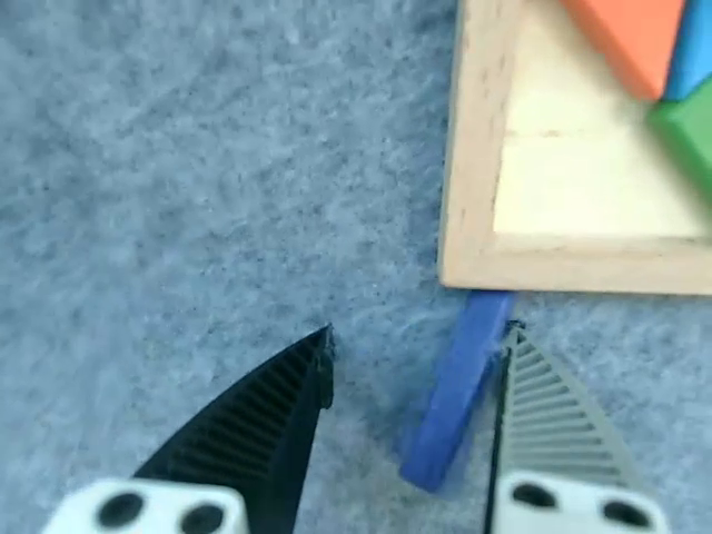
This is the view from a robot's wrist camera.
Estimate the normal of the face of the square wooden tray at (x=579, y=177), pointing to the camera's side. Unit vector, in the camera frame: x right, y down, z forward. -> (-0.04, 0.38, -0.92)
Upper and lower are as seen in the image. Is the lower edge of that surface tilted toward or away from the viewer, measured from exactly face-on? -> away from the viewer
